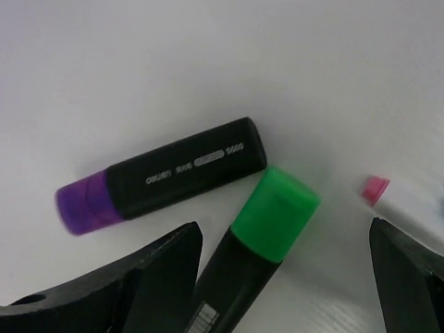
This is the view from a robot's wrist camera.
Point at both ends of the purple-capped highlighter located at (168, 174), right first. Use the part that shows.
(260, 138) and (60, 218)
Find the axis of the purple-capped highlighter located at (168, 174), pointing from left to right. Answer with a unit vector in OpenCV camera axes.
x=0.86, y=-0.34, z=-0.38
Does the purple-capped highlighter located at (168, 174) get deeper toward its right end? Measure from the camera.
No
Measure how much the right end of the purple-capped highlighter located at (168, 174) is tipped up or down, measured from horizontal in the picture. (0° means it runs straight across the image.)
Up by 22 degrees
